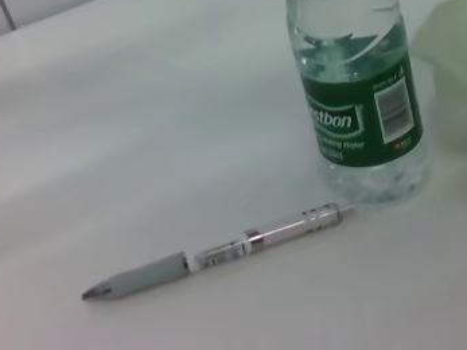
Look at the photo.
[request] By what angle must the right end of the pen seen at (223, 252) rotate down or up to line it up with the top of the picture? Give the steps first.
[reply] Ends: right (353, 208); left (83, 299)
Result: Turn it 19 degrees down.
